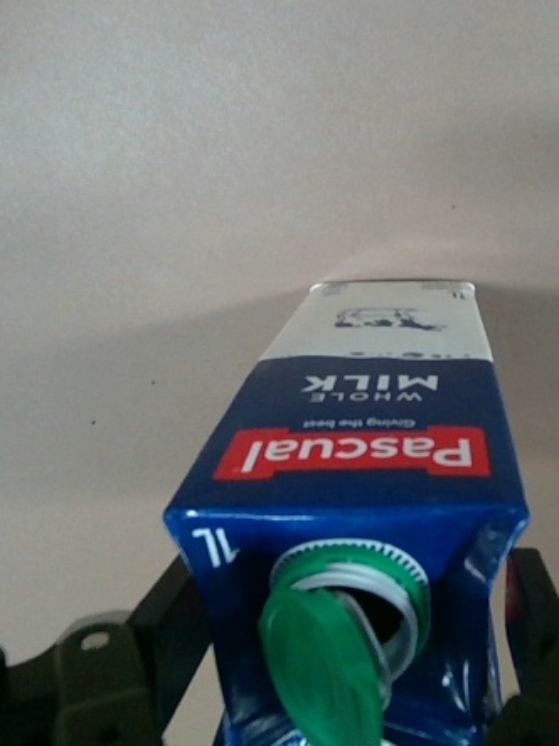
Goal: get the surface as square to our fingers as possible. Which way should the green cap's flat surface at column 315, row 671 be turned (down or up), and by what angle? turn it 5° up
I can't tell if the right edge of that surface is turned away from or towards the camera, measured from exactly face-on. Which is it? towards the camera
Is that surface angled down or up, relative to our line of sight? down
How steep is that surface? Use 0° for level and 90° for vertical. 32°
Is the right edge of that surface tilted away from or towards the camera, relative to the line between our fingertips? towards the camera
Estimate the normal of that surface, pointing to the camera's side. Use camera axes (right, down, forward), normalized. (-0.67, 0.19, -0.72)
